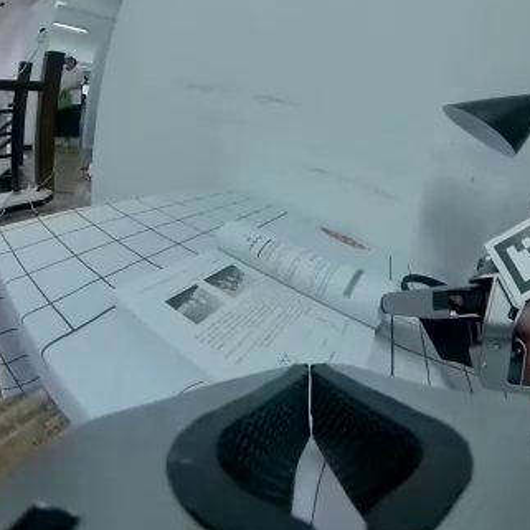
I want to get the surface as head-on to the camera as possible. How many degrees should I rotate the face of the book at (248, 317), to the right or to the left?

Turn it 11° left

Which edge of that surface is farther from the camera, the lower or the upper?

Upper

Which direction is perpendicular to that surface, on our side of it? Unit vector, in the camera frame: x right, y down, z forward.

[0.19, -0.83, -0.52]

